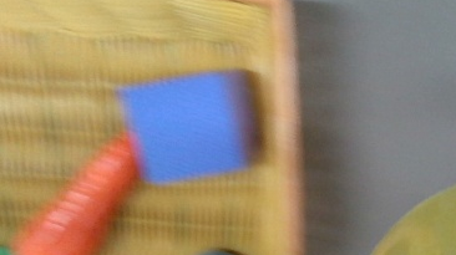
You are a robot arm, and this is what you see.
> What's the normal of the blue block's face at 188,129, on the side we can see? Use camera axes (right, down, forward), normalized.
(-0.29, 0.13, -0.95)
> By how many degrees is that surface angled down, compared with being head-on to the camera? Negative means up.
9
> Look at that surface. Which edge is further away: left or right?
left
